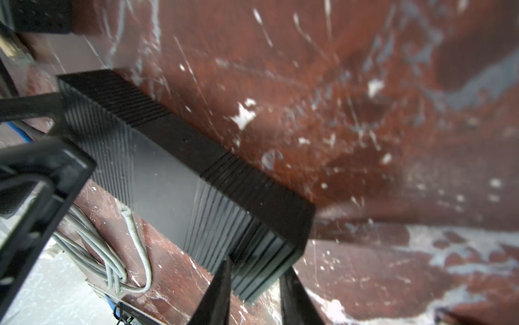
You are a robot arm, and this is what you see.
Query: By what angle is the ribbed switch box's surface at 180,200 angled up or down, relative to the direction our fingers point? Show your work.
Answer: Normal (right, down, forward): x=-0.39, y=0.43, z=-0.81
Fingers: x=-0.04, y=-0.44, z=0.90
Result: Down by 2°
